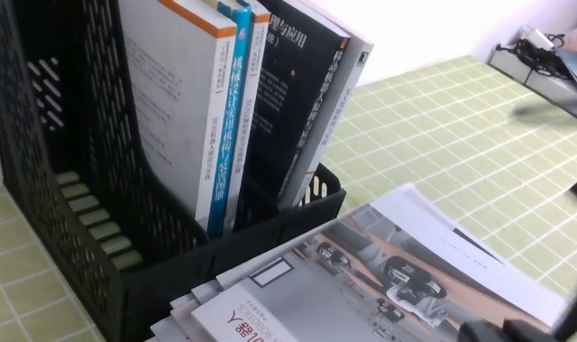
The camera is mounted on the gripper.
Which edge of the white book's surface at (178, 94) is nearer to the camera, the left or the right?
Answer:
Right
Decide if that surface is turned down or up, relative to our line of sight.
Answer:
Down
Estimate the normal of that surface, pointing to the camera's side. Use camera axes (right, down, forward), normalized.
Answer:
(-0.70, 0.34, -0.63)
